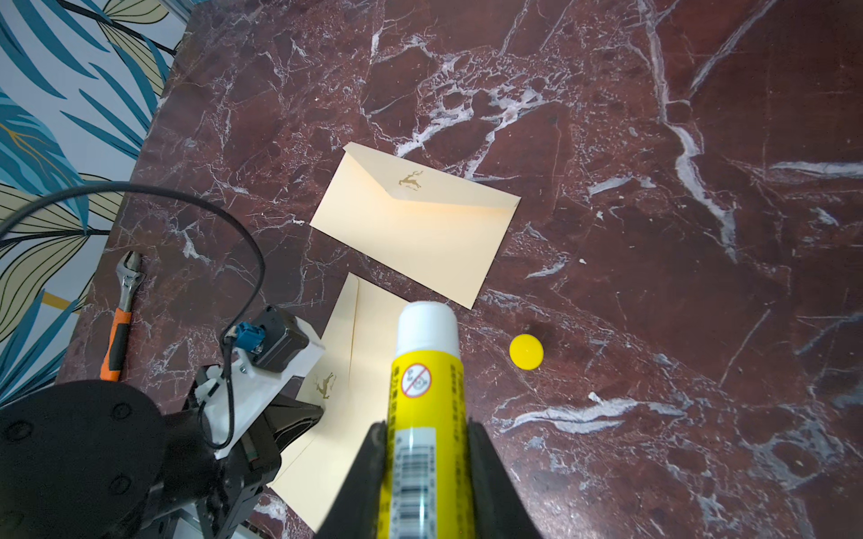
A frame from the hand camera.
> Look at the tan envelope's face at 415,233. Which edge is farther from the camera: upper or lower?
upper
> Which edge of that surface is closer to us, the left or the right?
right
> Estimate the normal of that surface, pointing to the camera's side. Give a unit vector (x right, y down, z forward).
(-0.32, -0.22, -0.92)
